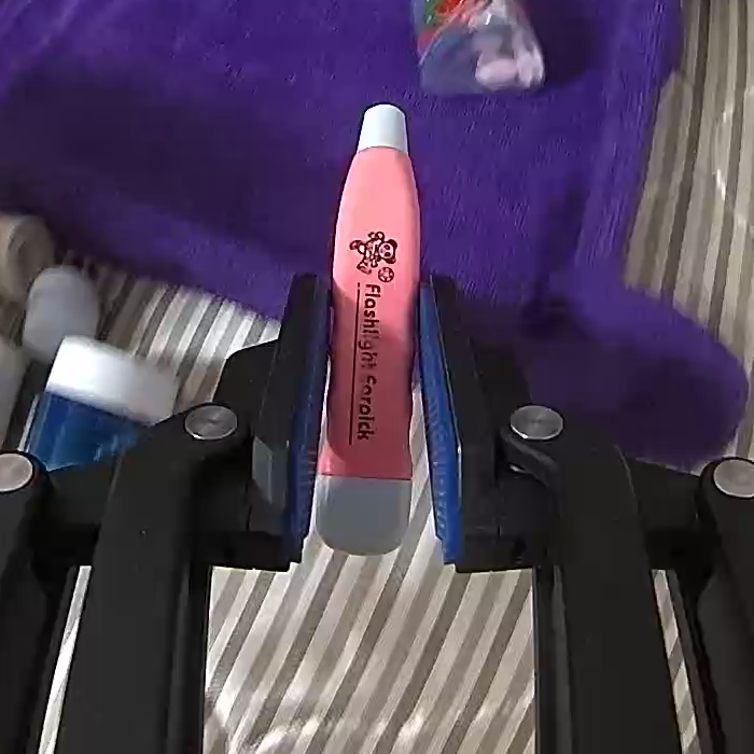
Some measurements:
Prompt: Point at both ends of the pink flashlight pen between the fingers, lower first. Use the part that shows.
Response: (360, 555) and (385, 104)

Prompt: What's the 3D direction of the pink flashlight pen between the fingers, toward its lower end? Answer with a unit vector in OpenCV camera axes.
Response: (-0.05, 0.99, -0.14)

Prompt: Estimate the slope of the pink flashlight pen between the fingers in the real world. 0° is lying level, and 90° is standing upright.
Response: 5°

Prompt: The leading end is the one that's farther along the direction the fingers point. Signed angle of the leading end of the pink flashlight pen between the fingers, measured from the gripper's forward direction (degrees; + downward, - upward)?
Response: -46

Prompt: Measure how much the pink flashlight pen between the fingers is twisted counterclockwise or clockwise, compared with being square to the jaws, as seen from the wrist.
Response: CW by 4°

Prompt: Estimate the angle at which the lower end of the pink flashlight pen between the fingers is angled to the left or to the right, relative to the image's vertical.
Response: Left by 3°

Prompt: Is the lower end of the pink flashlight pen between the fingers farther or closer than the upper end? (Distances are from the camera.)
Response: Closer

